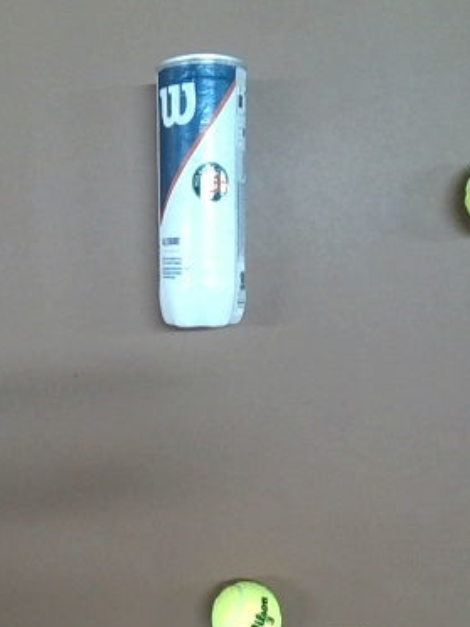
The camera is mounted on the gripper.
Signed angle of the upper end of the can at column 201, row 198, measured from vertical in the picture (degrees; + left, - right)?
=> 1
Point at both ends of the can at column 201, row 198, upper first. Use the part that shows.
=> column 198, row 55 and column 204, row 326
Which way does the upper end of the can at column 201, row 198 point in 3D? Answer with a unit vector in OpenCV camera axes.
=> (-0.01, -1.00, -0.09)
